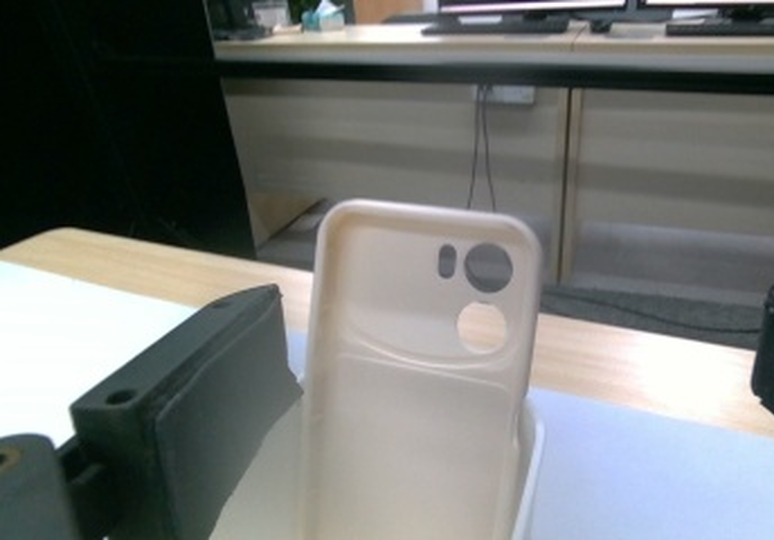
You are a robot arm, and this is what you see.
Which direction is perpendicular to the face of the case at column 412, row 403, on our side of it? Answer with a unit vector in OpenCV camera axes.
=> [-0.41, 0.07, -0.91]
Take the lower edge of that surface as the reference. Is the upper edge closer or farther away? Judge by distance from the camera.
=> Closer
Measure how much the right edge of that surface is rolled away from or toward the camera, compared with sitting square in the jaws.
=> Toward by 14 degrees
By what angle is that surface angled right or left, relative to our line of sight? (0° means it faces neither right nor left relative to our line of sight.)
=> Left by 22 degrees
